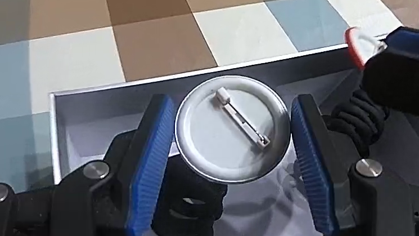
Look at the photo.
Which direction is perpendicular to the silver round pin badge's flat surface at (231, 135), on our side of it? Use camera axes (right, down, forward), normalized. [-0.04, -0.32, -0.95]
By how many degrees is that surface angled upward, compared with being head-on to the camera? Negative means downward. 16
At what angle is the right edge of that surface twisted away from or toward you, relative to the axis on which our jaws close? 0 deg
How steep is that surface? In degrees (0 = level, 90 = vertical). 15 deg
